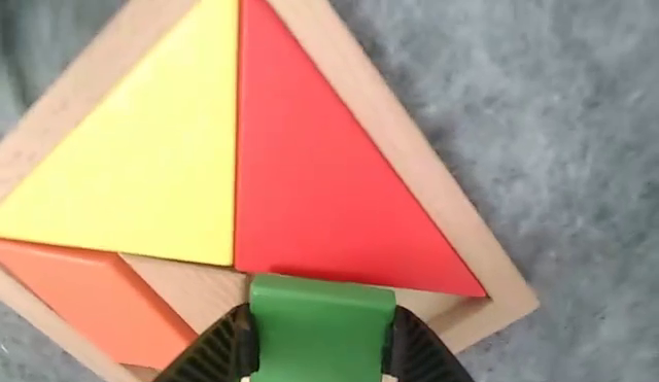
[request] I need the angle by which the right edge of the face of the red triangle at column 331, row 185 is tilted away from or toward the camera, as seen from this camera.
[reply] Toward by 1 degree
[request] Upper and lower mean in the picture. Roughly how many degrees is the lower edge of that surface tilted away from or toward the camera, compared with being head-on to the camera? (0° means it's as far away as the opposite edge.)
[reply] Away by 21 degrees
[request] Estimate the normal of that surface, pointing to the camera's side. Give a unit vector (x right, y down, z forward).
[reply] (-0.02, 0.36, -0.93)
